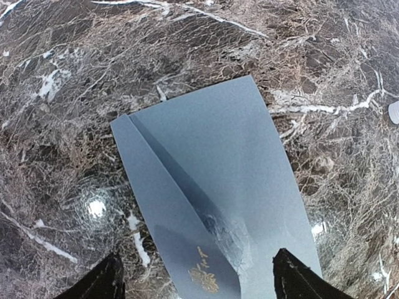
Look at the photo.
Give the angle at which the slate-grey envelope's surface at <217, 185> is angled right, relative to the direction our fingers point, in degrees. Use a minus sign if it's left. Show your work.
Normal (right, down, forward): [0.11, -0.14, -0.98]
Fingers: [-0.02, -0.40, 0.92]
Result: 7

